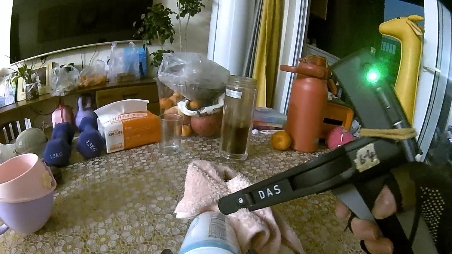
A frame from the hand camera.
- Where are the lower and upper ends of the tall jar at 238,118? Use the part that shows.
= 233,160 and 243,76
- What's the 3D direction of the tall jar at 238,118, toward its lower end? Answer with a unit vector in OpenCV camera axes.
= [-0.09, 0.93, 0.36]
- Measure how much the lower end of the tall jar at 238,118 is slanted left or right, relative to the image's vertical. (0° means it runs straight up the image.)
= Left by 7 degrees.
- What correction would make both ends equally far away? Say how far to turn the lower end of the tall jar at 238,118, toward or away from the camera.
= Turn it toward the camera by 19 degrees.
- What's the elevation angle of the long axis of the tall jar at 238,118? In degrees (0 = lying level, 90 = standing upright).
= 87 degrees.
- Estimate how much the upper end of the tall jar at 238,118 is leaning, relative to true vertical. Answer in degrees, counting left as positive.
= 1
